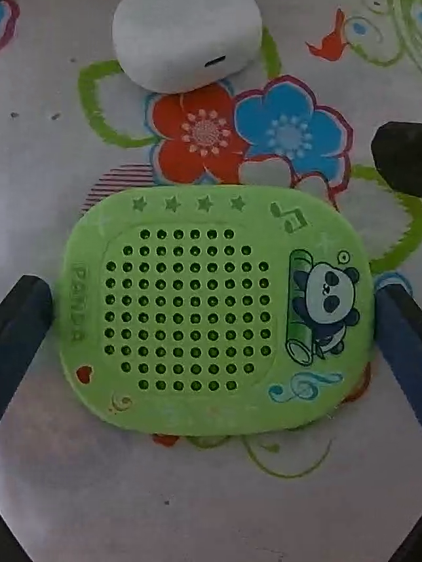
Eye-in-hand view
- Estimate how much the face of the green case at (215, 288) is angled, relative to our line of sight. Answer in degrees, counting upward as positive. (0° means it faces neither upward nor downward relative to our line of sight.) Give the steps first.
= Normal (right, down, forward): (-0.01, -0.09, -1.00)
Result: 4
